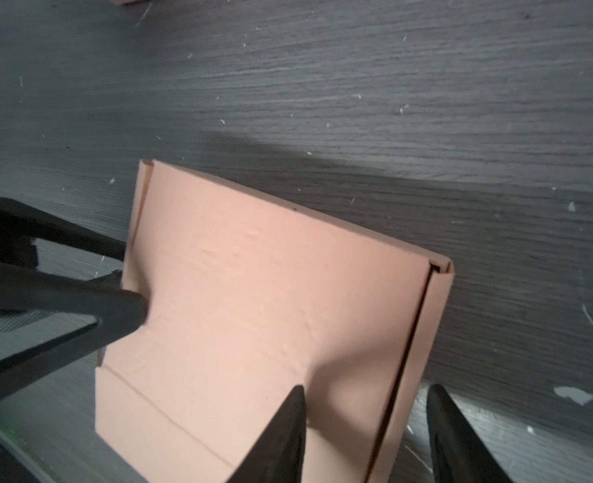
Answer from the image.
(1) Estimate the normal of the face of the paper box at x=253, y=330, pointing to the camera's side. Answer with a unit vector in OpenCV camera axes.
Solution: (-0.57, -0.02, -0.82)
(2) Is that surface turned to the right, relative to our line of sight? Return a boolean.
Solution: False
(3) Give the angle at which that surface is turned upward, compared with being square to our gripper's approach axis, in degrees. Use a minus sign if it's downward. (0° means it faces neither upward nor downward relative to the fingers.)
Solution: 28
